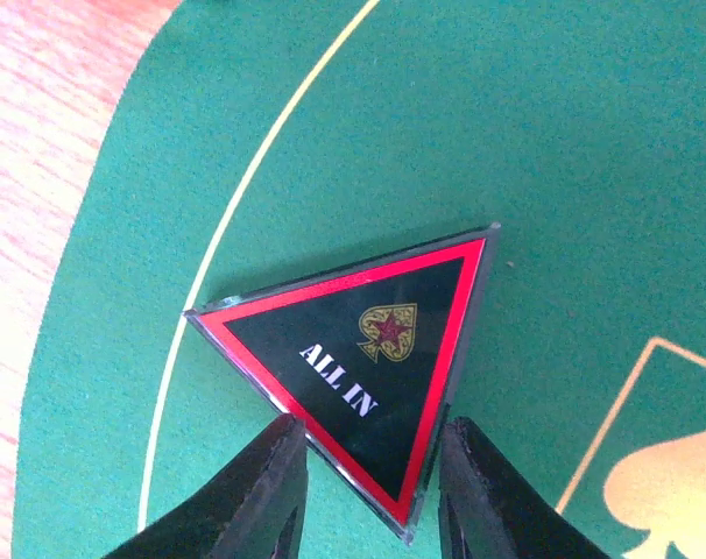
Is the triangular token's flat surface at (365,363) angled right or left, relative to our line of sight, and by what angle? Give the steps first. Normal (right, down, forward): (-0.15, 0.03, -0.99)
Result: 7° left.
